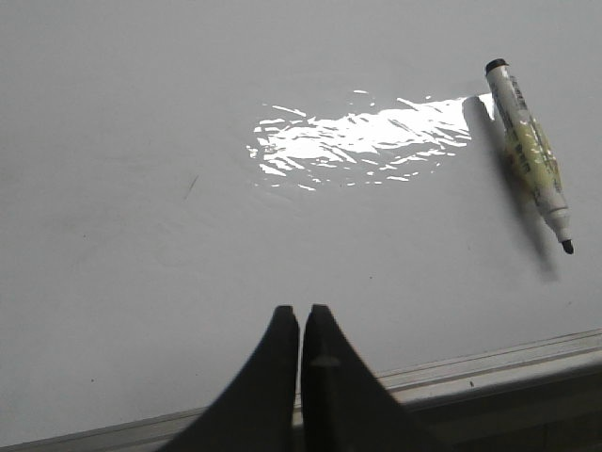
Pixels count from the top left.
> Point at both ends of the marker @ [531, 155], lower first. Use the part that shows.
[572, 253] and [492, 60]
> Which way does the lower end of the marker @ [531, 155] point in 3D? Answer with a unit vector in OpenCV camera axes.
x=0.20, y=0.93, z=-0.29
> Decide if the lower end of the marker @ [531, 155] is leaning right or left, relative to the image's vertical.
Right.
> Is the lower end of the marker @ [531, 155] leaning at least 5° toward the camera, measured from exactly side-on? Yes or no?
Yes.
